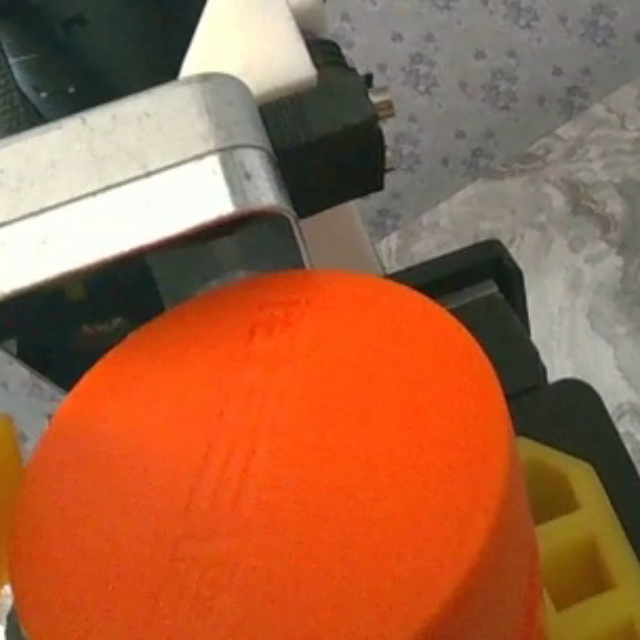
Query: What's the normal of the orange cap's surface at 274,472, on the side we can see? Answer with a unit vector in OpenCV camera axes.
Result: [-0.18, -0.63, -0.76]
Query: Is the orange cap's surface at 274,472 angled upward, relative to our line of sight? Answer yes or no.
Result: Yes
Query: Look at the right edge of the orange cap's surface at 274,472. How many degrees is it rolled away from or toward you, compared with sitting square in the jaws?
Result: 8 deg toward me
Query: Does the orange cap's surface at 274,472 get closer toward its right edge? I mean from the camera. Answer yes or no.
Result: Yes
